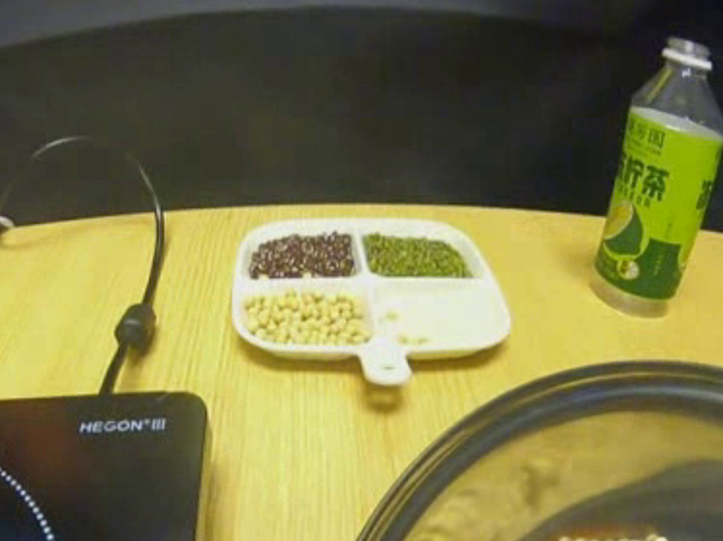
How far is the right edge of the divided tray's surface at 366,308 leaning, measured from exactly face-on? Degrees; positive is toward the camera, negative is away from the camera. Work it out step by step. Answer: Normal (right, down, forward): [0.03, -0.85, -0.52]
Result: -4
